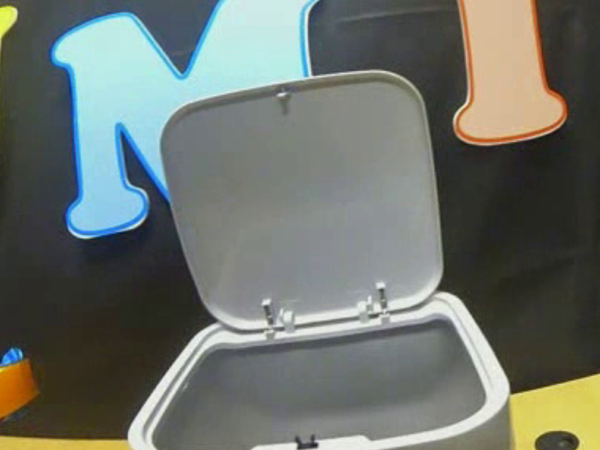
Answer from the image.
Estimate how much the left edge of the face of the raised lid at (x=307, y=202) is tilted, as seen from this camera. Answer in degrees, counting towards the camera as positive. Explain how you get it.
Normal (right, down, forward): x=-0.07, y=0.25, z=-0.97
Result: -3
